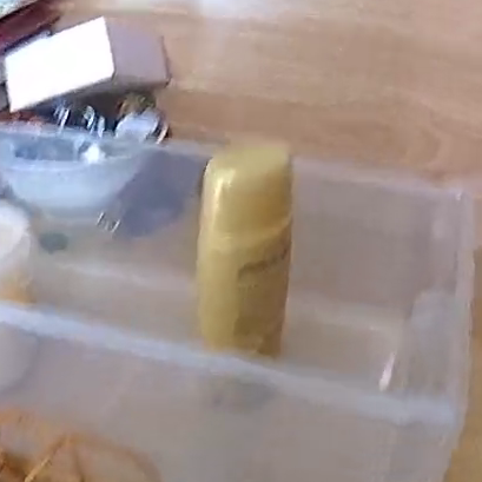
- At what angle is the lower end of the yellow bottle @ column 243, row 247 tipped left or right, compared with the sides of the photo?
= left by 4 degrees
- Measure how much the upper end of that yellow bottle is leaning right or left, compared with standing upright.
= 0 degrees
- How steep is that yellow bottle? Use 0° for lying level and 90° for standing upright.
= 87 degrees
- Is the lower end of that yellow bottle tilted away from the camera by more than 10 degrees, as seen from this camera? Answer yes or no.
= yes
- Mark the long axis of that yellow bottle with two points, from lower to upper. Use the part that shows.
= column 236, row 353 and column 249, row 142
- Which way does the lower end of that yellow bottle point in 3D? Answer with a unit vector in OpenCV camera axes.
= [-0.06, 0.91, 0.42]
